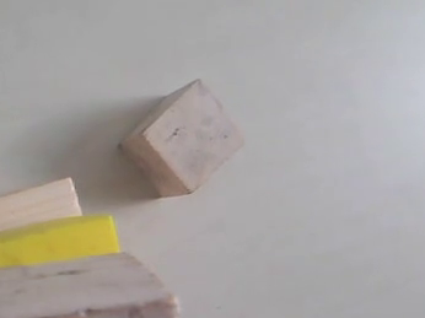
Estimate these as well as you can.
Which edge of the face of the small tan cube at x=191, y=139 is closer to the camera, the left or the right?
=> the left edge
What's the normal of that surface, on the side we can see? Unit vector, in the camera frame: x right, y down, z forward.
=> (0.43, -0.13, -0.89)
